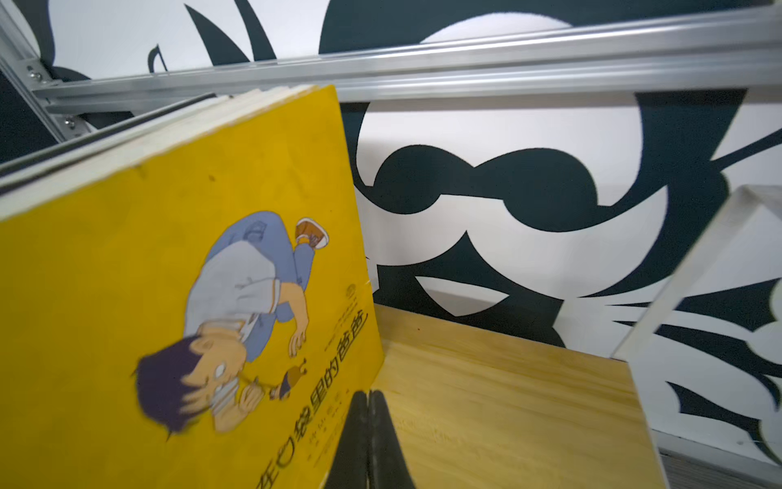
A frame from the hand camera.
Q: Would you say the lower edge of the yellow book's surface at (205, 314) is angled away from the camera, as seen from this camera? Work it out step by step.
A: Normal (right, down, forward): (0.86, 0.19, -0.47)
Result: yes
